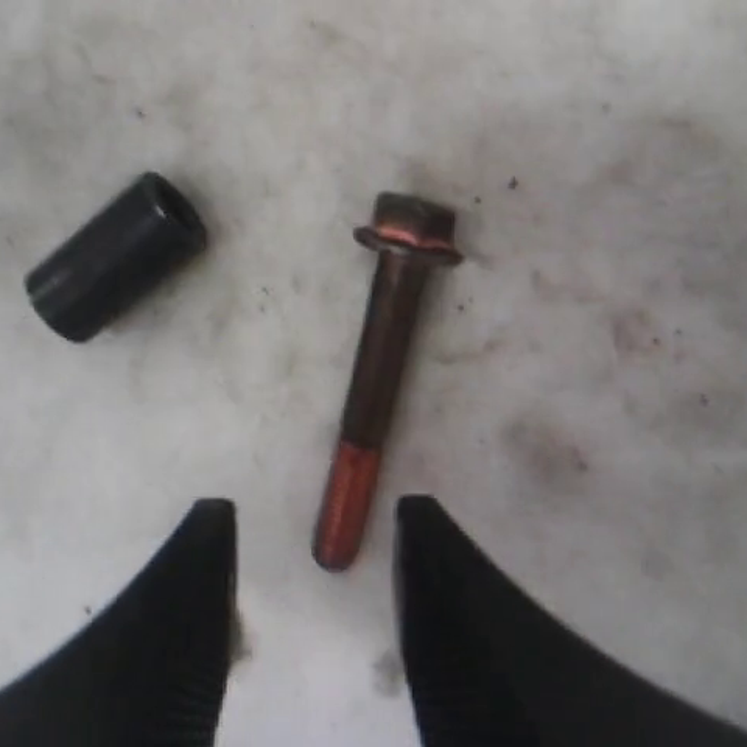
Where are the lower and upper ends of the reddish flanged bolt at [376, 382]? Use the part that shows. [329, 571] and [422, 198]
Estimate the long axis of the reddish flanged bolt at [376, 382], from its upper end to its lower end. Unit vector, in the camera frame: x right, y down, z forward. [-0.23, 0.92, 0.32]
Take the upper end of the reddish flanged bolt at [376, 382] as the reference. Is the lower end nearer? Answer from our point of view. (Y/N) N
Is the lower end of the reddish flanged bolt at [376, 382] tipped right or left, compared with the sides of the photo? Left.
